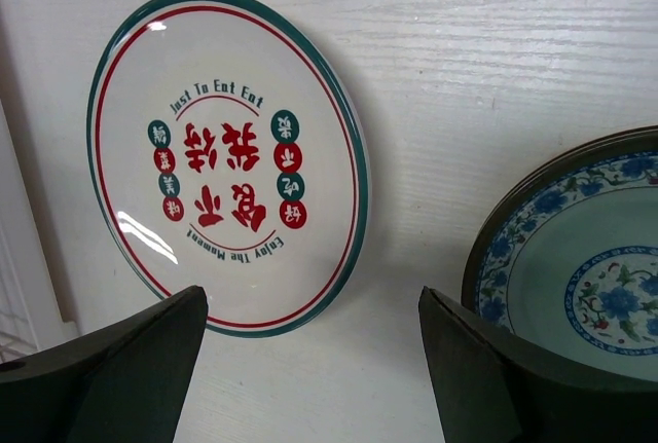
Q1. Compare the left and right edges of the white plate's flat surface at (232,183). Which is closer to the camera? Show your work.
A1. Normal (right, down, forward): x=-0.41, y=0.26, z=-0.88
Result: Right.

